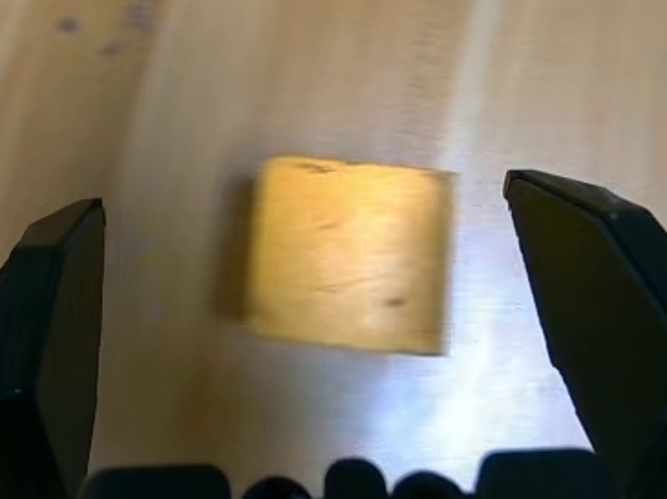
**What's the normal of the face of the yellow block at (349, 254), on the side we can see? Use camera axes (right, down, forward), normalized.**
[0.12, -0.09, -0.99]

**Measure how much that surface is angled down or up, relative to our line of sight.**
up by 5 degrees

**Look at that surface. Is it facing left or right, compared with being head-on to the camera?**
right

